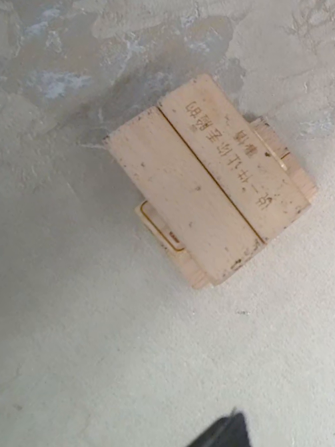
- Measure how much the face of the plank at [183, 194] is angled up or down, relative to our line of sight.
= 7° up
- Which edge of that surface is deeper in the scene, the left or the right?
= Left
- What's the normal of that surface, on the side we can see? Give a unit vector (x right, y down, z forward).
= [-0.30, -0.06, -0.95]
